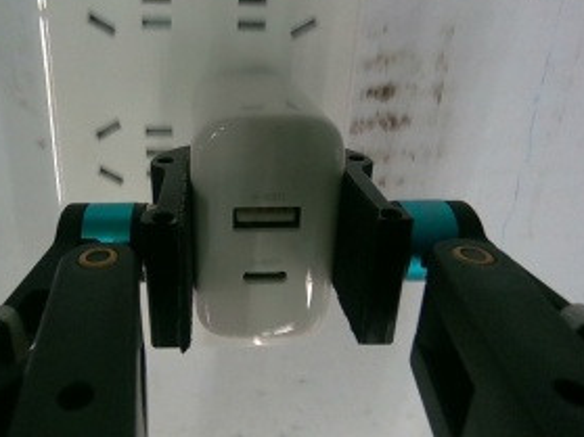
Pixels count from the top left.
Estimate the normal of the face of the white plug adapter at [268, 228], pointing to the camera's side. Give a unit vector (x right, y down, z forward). (0.18, 0.38, -0.90)
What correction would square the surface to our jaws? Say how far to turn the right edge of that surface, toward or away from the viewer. Turn it 1° toward the viewer
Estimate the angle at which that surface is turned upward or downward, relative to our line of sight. 24° down
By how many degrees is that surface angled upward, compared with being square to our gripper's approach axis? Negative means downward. -1
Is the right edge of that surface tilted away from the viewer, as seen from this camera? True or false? True
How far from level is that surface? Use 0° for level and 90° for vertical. 4°
